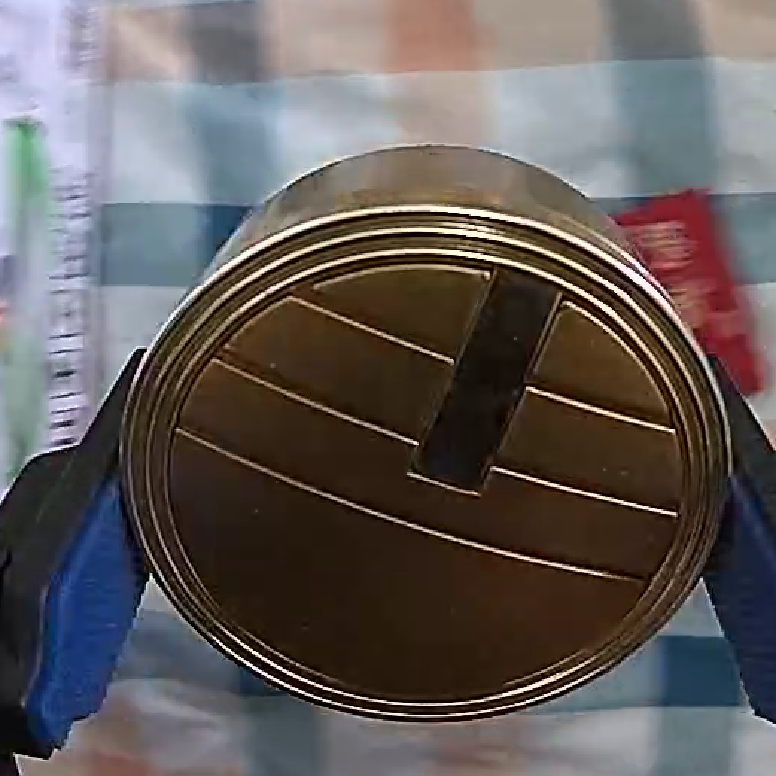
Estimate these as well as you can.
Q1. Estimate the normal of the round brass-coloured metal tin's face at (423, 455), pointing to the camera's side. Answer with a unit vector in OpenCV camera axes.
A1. x=-0.06, y=0.34, z=-0.94

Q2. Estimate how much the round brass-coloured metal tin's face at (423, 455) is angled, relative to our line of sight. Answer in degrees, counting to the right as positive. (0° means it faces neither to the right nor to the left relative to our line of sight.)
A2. -1

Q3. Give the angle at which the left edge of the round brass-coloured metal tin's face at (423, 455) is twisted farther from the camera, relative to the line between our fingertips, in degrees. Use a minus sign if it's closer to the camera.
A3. 2

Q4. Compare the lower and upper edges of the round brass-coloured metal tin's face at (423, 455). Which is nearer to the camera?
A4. The upper edge

